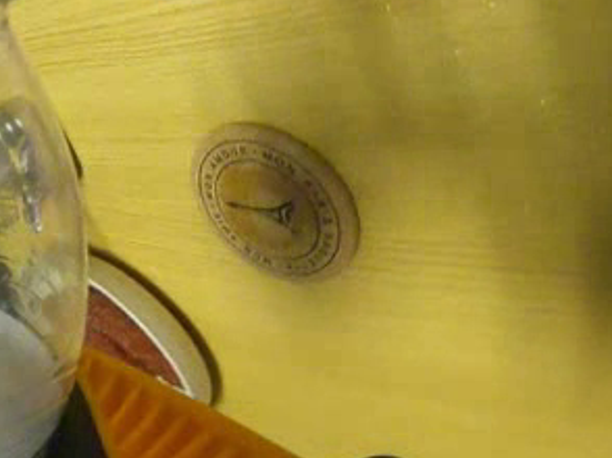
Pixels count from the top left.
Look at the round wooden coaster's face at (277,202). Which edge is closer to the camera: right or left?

right

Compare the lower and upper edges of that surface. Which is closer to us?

upper

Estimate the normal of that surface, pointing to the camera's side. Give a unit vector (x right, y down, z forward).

x=-0.63, y=0.55, z=-0.54

